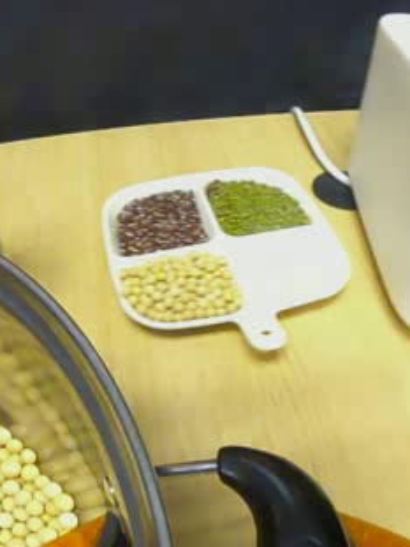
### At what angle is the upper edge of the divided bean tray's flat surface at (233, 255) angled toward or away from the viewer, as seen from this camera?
48 degrees away from the viewer

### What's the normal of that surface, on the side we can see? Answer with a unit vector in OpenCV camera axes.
[-0.03, -0.72, -0.69]

